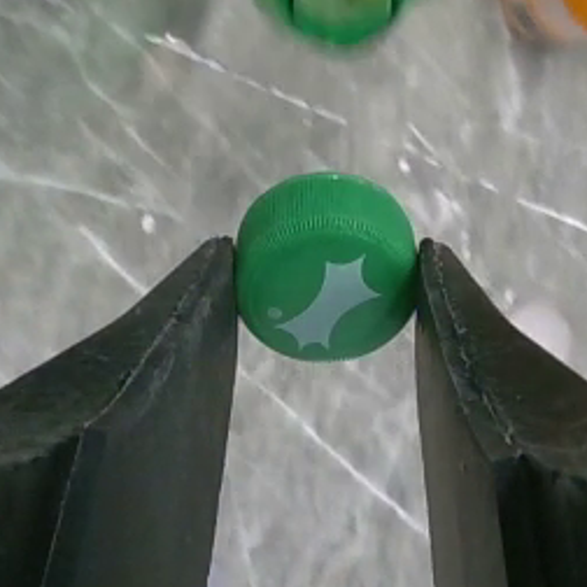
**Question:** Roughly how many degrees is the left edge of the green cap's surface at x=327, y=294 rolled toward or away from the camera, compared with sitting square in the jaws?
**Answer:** toward by 2°

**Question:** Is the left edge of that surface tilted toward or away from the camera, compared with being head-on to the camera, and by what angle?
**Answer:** 0°

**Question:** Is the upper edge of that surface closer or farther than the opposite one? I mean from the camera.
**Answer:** closer

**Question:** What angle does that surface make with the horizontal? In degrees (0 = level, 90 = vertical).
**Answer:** 34°

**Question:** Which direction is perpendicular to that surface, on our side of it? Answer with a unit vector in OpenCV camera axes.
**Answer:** x=-0.03, y=0.62, z=-0.78

